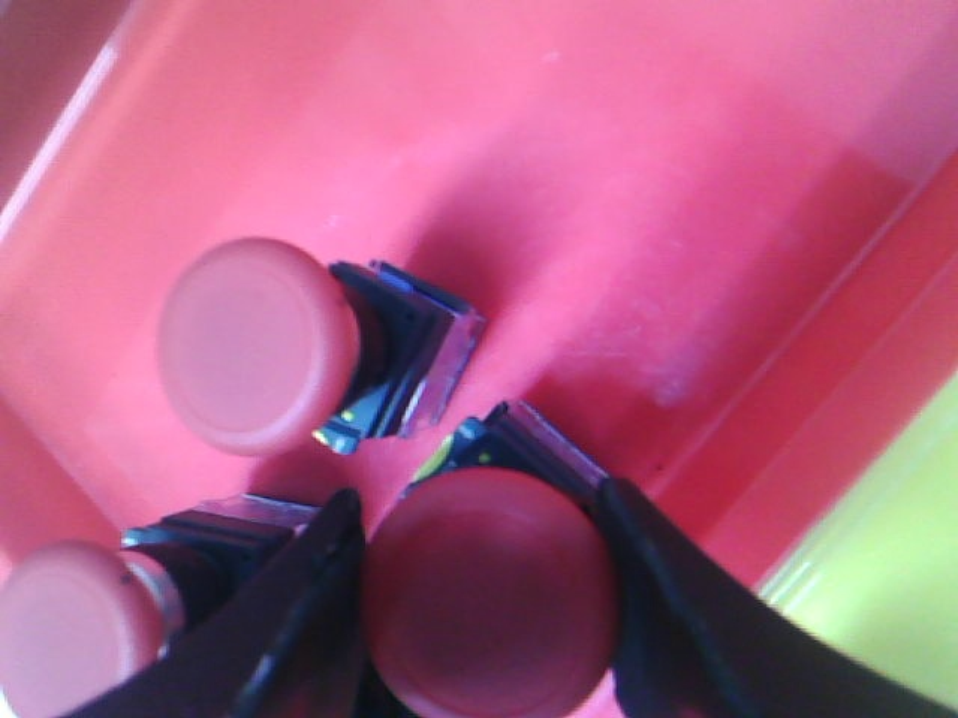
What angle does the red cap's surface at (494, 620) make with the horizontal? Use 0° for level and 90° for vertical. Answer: 15°
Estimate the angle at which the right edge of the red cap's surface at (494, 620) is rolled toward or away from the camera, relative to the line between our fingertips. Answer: Toward by 4°
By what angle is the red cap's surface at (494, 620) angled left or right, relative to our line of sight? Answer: Left by 4°
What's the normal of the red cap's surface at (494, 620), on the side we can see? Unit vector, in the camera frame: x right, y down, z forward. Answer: x=-0.08, y=-0.12, z=-0.99
